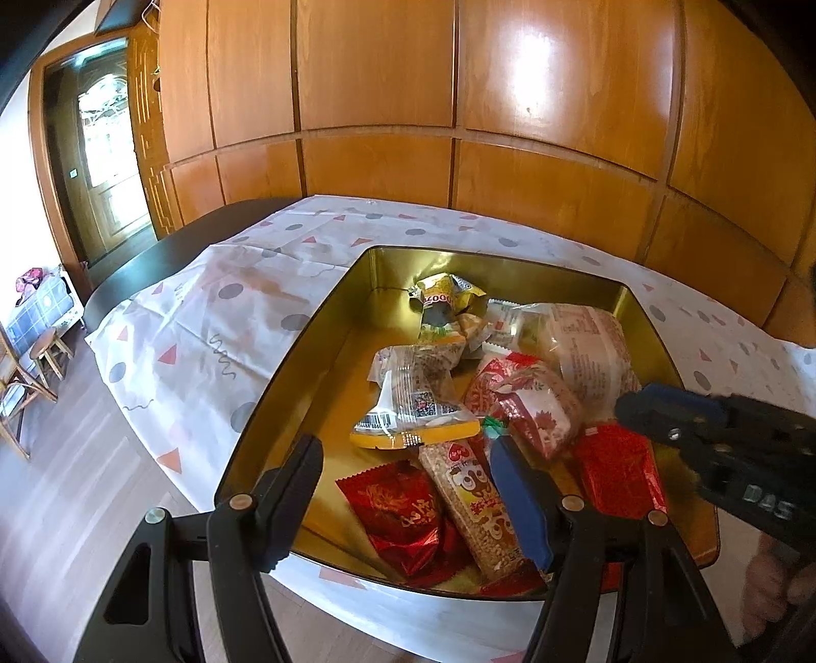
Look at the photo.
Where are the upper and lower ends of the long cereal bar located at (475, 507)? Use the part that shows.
(440, 437) and (508, 576)
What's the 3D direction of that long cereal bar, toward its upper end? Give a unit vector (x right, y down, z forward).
x=-0.35, y=-0.64, z=0.68
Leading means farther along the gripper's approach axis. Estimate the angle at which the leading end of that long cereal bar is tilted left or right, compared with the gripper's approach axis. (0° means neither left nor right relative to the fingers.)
Left by 23 deg.
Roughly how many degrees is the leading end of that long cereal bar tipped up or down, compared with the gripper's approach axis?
Up by 32 deg.
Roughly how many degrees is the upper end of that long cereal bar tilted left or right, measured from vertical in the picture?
Left by 26 deg.
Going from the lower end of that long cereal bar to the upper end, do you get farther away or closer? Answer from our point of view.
Farther away.
